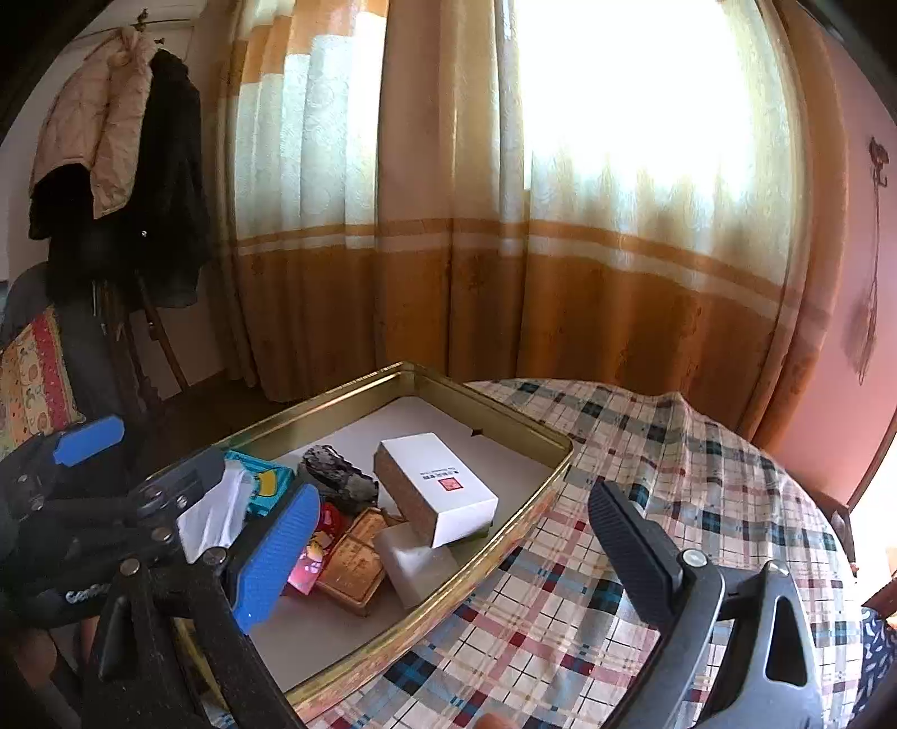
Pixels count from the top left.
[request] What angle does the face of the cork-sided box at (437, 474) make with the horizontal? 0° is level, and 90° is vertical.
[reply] 11 deg
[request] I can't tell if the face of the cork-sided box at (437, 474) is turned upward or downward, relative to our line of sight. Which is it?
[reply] Up
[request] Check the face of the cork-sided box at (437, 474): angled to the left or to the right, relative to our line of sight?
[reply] Right
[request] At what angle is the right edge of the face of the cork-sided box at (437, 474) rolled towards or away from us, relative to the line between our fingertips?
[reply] Away by 8 deg
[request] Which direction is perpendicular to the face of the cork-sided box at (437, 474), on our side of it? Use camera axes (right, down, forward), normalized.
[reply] x=0.14, y=-0.93, z=-0.33
